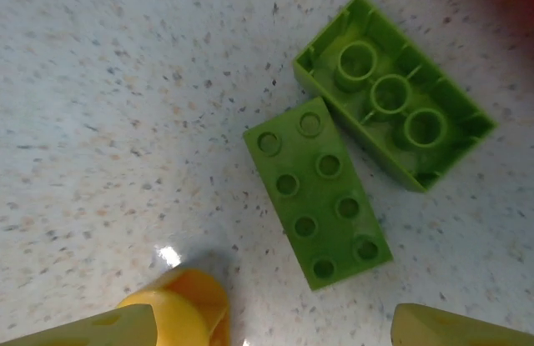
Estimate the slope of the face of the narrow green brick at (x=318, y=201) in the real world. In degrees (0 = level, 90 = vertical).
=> 1°
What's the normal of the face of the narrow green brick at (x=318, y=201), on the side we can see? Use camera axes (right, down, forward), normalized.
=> x=-0.14, y=-0.03, z=-0.99
